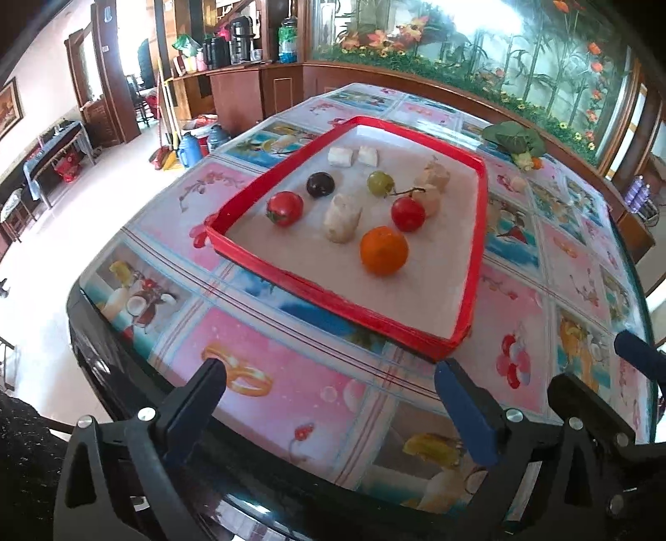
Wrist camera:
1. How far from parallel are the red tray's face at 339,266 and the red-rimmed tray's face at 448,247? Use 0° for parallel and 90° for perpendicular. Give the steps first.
Normal (right, down, forward): x=0.07, y=-0.59, z=-0.81
Other normal: x=0.07, y=-0.59, z=-0.81
Result: 0°
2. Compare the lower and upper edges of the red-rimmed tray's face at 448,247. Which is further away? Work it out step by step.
Normal (right, down, forward): x=0.07, y=-0.59, z=-0.81
Result: The upper edge
